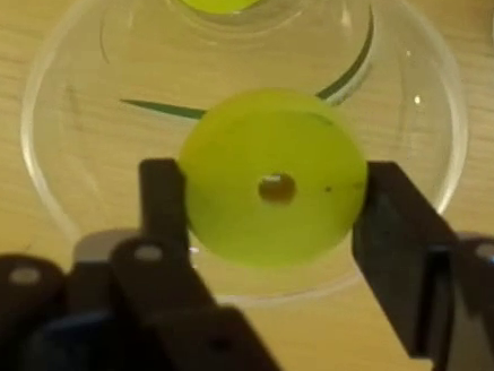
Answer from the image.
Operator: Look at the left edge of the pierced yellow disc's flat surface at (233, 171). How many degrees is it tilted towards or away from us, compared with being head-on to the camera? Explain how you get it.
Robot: Normal (right, down, forward): [0.07, 0.33, -0.94]
Result: 3° towards.
